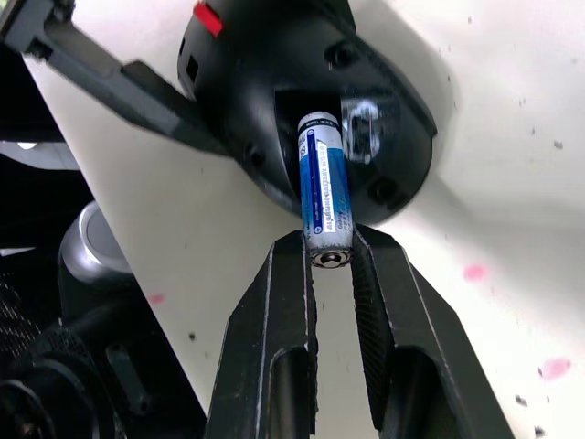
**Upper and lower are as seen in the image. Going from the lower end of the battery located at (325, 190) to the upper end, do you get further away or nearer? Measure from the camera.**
Further away.

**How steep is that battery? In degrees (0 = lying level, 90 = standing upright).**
25 degrees.

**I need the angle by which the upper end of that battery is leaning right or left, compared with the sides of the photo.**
5 degrees left.

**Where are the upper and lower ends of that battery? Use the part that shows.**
(319, 111) and (331, 267)

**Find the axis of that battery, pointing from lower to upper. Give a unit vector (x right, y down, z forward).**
[-0.03, -0.89, 0.46]

